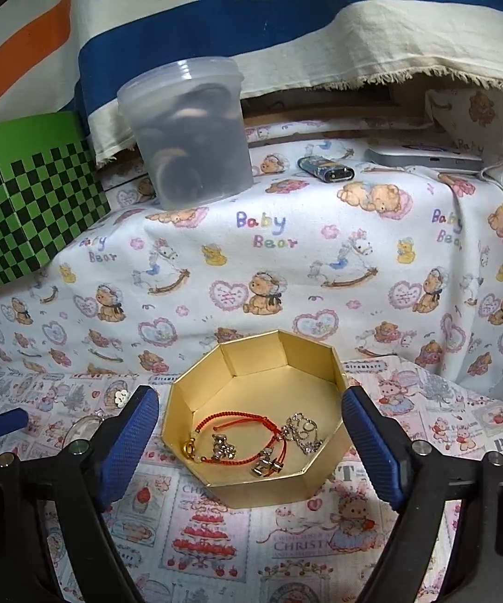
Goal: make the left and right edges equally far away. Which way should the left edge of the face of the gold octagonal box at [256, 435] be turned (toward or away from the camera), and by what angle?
turn it 16 deg toward the camera

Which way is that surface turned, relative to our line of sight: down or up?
up

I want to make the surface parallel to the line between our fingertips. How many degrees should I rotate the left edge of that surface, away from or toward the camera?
turn it 15 deg toward the camera

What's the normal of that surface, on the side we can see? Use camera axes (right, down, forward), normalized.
(-0.25, -0.84, -0.49)

